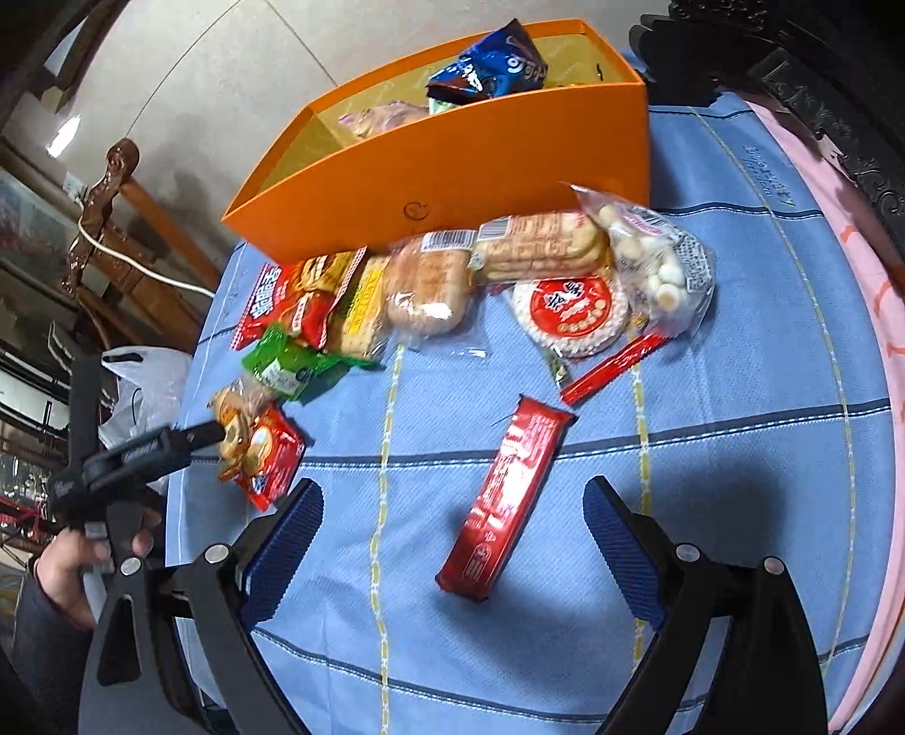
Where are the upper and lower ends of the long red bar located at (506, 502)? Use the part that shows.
(553, 404) and (453, 596)
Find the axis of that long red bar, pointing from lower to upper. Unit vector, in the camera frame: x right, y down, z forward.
(0.45, -0.88, 0.17)
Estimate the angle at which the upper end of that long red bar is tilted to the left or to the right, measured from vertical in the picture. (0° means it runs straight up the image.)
To the right by 27°
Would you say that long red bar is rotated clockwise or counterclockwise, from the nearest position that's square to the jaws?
Clockwise
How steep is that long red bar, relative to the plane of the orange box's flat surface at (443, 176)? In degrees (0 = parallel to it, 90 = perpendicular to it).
68°
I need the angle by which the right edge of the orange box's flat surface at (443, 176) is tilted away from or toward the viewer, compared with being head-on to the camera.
Toward the viewer by 10°
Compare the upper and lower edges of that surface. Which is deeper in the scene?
The lower edge
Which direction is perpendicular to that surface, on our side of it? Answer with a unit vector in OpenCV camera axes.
(-0.12, 0.92, -0.37)
